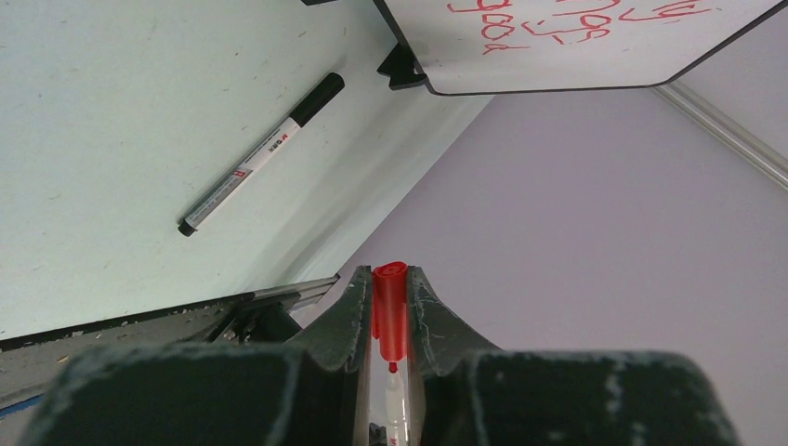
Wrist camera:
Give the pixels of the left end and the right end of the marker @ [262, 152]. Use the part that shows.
[181, 232] and [340, 77]
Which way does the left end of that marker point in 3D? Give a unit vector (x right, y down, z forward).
(-0.69, 0.72, -0.09)
